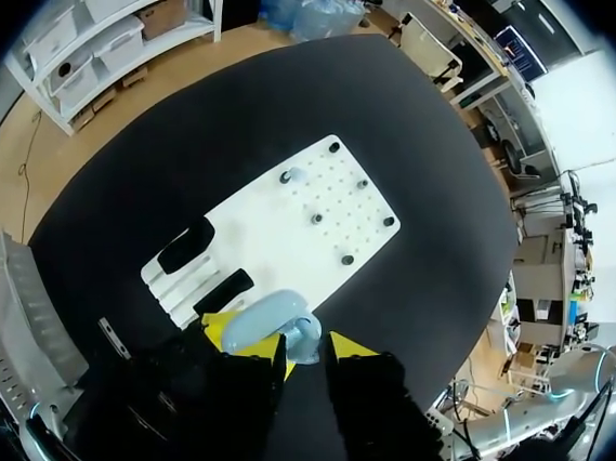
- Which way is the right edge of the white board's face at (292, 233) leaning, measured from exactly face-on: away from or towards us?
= away from us
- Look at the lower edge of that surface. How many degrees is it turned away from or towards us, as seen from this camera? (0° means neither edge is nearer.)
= 9° towards us
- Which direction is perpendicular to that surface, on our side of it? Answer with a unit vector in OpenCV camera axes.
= [0.28, -0.16, -0.95]
